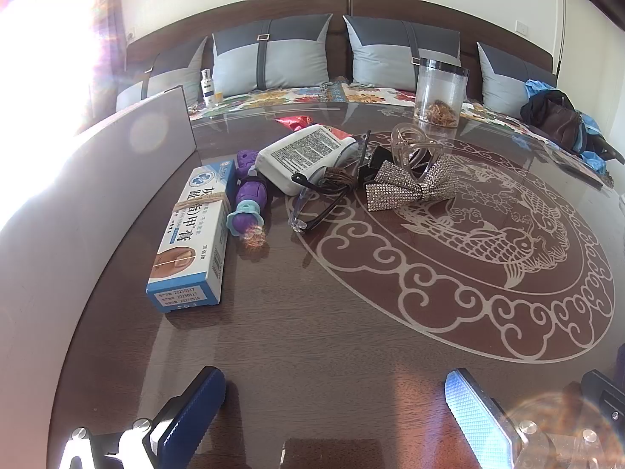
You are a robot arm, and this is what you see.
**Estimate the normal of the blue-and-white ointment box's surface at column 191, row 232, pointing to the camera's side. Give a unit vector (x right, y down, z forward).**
(-0.06, -0.74, -0.67)

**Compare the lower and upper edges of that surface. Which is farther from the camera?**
Upper.

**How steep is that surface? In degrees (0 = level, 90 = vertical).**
1 deg.

